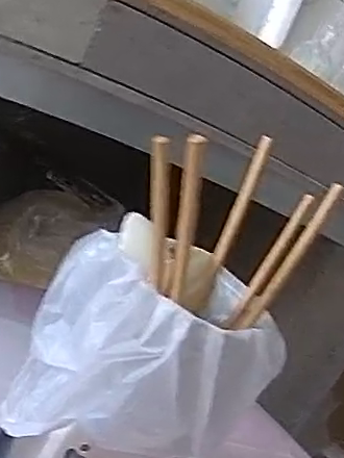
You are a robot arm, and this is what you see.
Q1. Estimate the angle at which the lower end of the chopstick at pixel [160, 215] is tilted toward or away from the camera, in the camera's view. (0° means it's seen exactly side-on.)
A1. 27 degrees away from the camera

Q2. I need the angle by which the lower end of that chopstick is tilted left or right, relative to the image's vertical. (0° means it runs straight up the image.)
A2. 0 degrees

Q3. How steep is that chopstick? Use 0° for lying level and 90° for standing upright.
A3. 61 degrees

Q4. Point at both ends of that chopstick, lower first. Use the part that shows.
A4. [158, 294] and [158, 136]

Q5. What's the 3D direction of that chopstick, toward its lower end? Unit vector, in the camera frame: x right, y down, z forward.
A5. [-0.03, 0.88, 0.47]

